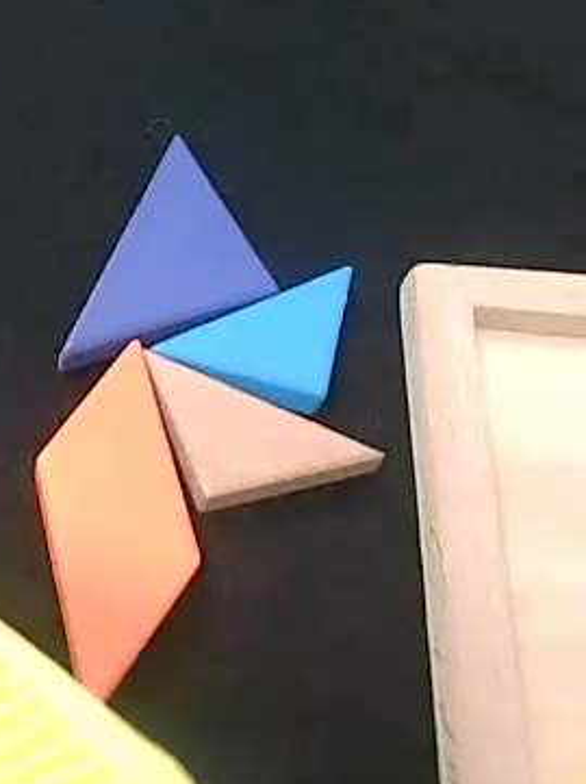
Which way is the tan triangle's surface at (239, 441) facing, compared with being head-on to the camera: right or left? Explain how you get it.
Normal (right, down, forward): [0.30, -0.49, -0.82]
Result: right
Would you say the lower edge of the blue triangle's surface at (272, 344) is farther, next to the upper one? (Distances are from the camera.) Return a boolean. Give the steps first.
Normal (right, down, forward): [0.25, -0.50, -0.83]
Result: false
